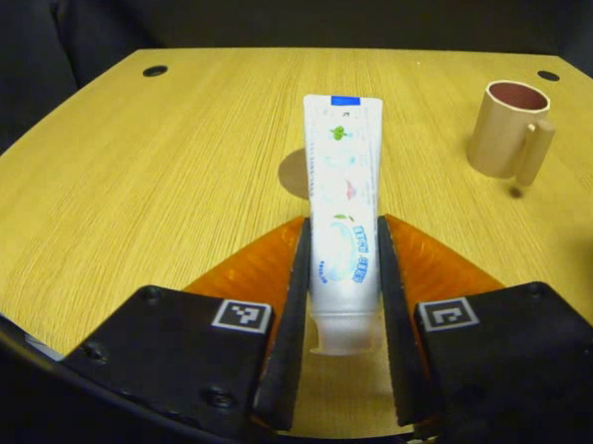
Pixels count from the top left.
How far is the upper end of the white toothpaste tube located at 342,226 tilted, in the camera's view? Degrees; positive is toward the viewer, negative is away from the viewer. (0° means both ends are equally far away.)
8
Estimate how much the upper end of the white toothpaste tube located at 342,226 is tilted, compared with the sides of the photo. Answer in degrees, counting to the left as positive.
1
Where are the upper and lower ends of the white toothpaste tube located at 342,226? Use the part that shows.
341,94 and 344,354
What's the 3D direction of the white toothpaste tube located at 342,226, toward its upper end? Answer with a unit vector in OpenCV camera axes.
x=0.01, y=-1.00, z=-0.09
